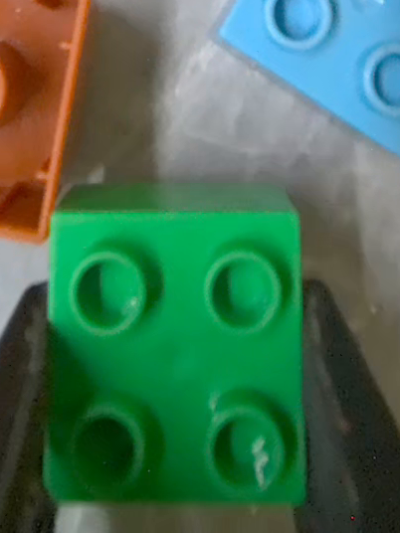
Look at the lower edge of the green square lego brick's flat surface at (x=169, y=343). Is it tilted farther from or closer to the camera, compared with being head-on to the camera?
Farther from the camera
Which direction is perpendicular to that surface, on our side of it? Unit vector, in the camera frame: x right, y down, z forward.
x=0.03, y=0.31, z=-0.95
